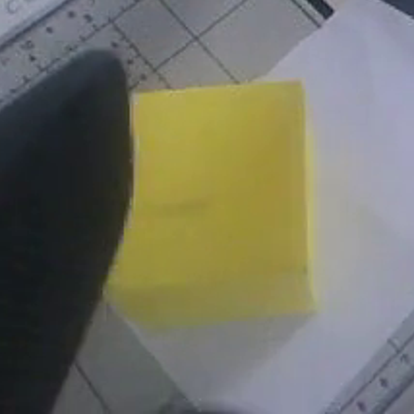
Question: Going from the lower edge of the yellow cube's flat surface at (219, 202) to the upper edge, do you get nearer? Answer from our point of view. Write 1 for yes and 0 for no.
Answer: 0

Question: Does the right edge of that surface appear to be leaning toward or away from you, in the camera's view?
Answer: toward

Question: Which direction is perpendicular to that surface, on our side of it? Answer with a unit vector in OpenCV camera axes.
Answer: [-0.15, -0.27, -0.95]

